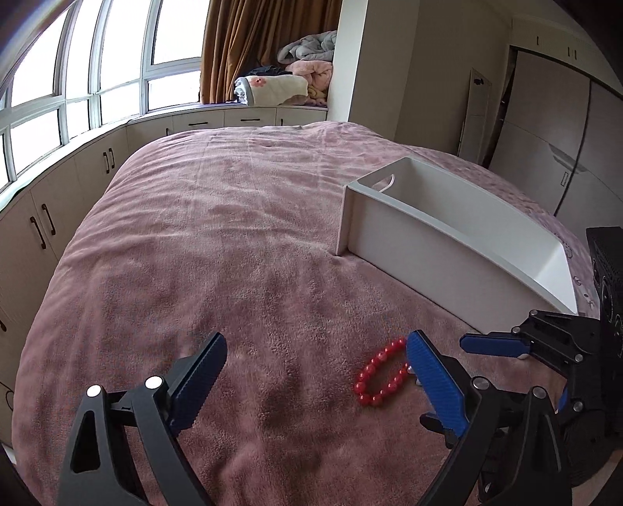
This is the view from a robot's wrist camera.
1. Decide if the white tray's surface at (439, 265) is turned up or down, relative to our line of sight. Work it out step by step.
Normal (right, down, forward): [-0.67, 0.54, -0.51]
Result: down
